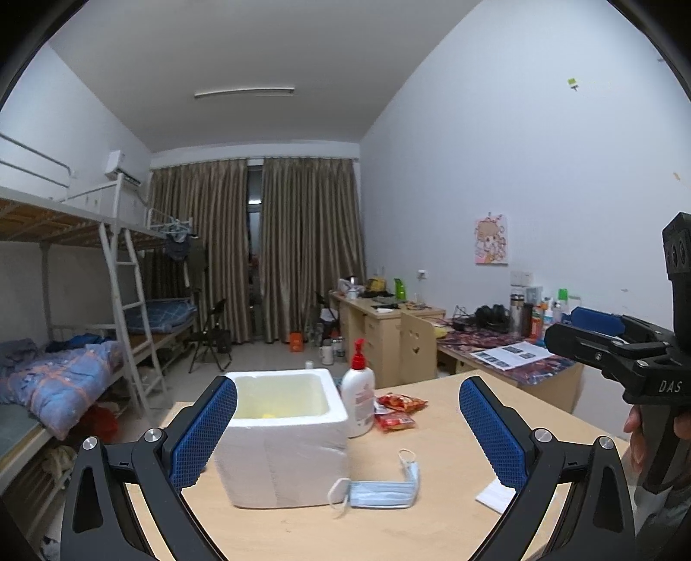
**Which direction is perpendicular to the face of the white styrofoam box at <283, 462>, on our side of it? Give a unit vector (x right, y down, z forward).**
x=0.22, y=0.05, z=-0.97

